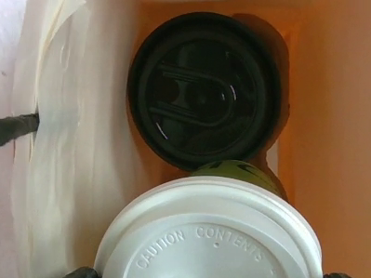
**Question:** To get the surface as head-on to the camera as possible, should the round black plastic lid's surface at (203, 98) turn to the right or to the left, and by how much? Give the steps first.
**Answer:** Normal (right, down, forward): (-0.09, 0.11, -0.99)
Result: Turn it right by 3°

